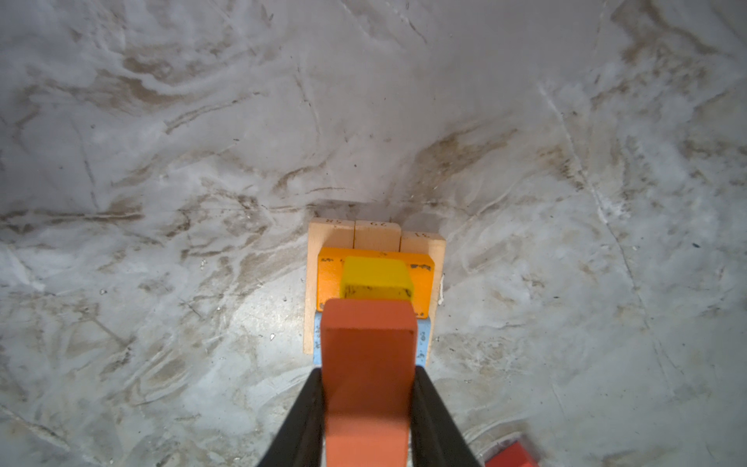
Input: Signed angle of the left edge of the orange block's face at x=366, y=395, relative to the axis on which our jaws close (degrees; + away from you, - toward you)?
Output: 1
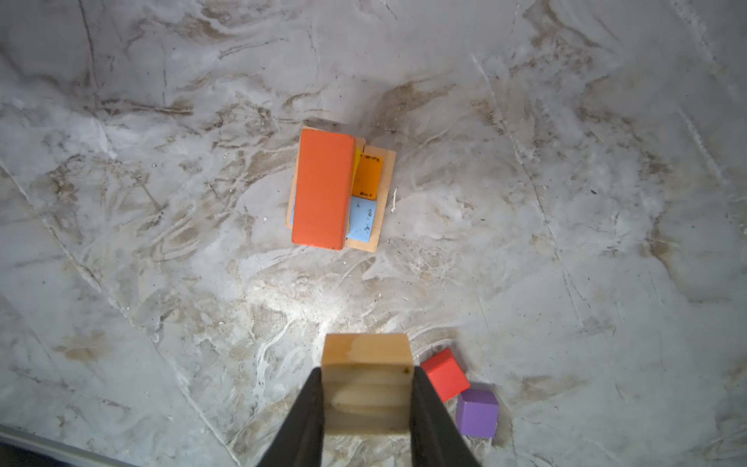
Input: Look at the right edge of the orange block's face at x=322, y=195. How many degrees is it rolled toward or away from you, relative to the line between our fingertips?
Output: Toward me by 4°
